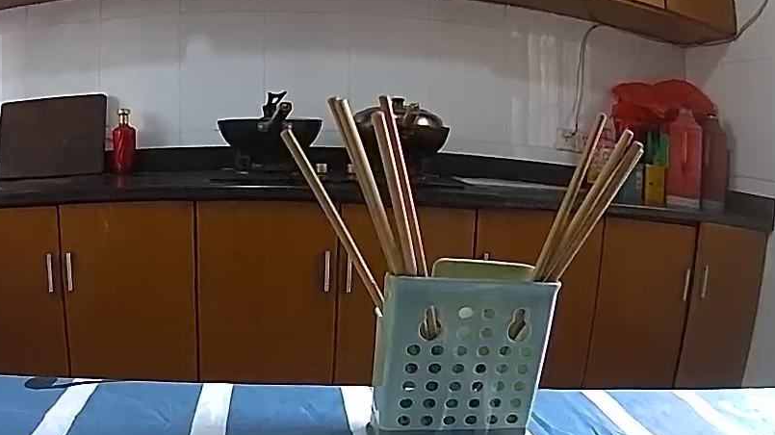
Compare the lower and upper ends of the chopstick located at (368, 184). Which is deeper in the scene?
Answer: Lower
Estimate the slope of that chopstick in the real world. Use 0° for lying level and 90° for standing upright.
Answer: 65°
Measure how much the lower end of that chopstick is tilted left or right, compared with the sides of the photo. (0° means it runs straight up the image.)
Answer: Right by 19°
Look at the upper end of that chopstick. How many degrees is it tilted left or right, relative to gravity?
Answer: Left by 21°
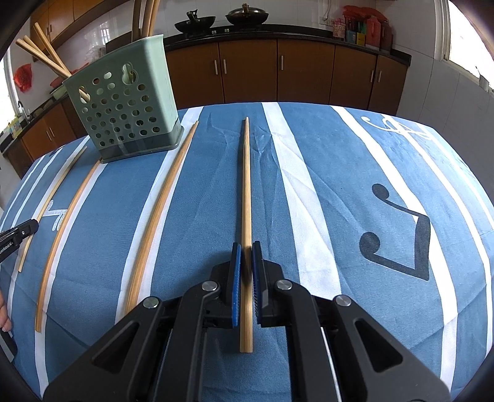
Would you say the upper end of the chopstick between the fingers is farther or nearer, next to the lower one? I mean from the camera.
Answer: Farther
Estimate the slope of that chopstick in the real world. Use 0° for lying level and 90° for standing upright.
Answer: 0°
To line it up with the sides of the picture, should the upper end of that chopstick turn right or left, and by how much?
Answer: 0°
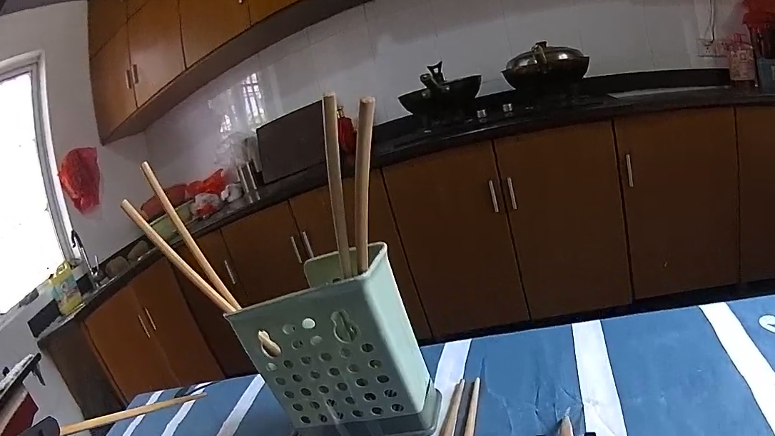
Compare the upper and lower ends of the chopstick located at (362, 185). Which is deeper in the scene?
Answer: Lower
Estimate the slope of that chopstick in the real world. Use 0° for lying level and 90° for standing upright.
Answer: 63°
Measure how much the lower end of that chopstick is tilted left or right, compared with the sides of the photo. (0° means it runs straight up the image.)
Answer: Left by 2°
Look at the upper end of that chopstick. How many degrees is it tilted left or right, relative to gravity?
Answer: Right by 16°
